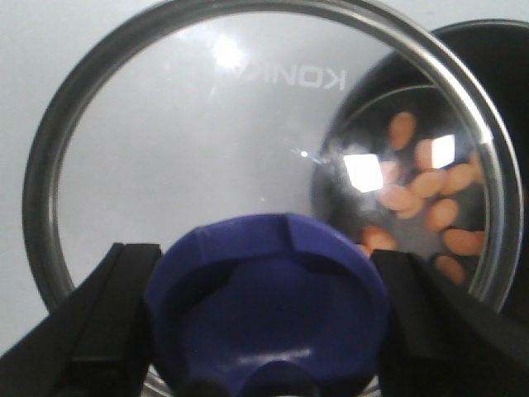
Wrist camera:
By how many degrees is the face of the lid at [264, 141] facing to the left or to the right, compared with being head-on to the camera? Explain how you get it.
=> Normal (right, down, forward): x=-0.04, y=0.01, z=-1.00
Result: to the left by 2°
